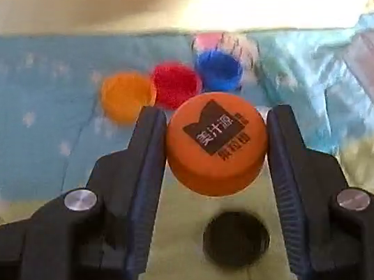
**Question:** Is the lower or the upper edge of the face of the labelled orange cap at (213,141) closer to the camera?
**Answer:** The lower edge.

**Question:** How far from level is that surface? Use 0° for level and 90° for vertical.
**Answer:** 15°.

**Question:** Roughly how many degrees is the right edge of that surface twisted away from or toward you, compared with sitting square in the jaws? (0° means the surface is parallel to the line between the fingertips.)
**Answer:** 1° away from me.

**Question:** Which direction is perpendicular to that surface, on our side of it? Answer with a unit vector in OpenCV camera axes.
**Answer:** [-0.03, -0.47, -0.88]

